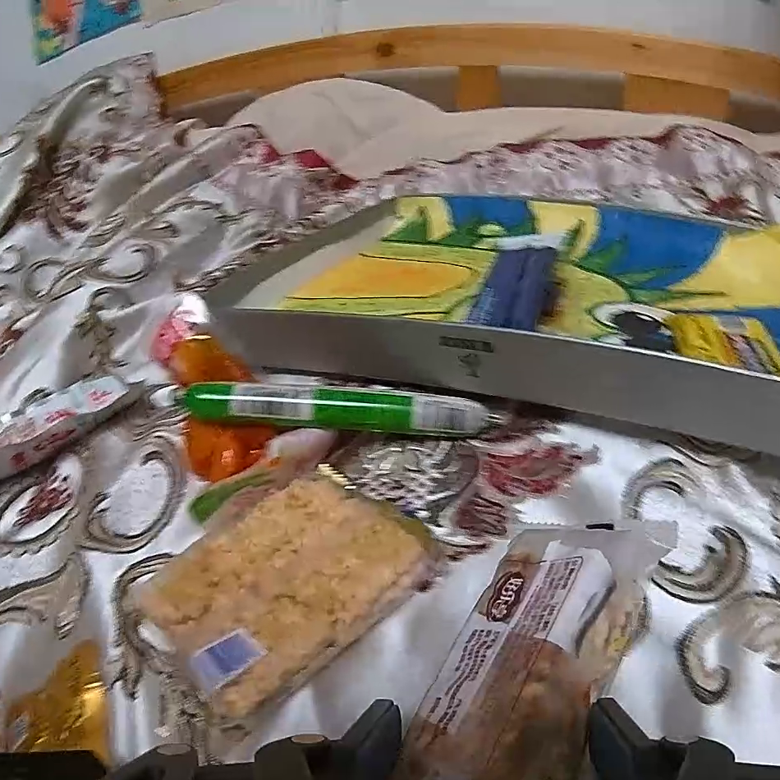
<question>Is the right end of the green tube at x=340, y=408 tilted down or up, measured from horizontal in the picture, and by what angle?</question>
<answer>down by 4 degrees</answer>
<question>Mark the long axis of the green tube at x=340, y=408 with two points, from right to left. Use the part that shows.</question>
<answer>x=497, y=422 and x=183, y=401</answer>
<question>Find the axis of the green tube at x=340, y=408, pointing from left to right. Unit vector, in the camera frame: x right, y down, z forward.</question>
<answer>x=0.99, y=0.09, z=0.05</answer>
